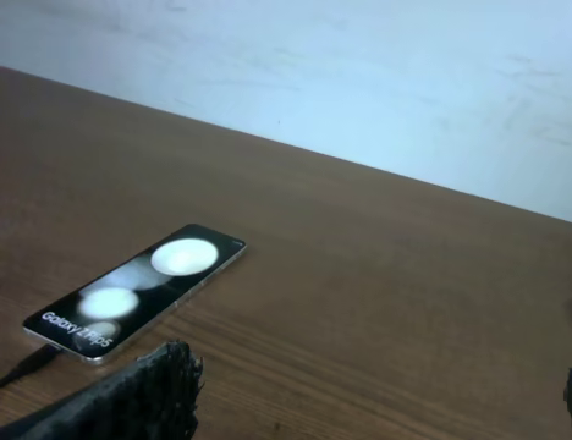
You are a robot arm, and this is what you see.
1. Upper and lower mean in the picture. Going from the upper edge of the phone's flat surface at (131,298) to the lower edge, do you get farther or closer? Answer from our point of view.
closer
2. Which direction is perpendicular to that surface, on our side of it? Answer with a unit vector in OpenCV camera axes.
[0.05, -0.85, -0.52]
